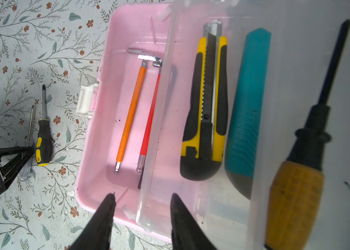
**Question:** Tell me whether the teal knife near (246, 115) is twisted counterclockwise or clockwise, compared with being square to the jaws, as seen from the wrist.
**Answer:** clockwise

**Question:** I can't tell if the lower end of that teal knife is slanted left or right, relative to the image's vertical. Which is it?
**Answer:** left

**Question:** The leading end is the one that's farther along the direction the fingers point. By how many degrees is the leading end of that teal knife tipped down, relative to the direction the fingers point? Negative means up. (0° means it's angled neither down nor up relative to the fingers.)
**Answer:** -56

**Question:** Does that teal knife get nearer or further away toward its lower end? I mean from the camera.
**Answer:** nearer

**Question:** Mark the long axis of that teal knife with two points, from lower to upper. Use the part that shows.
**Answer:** (234, 194) and (259, 28)

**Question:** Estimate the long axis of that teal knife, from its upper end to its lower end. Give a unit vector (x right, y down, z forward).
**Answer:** x=-0.21, y=0.97, z=-0.15

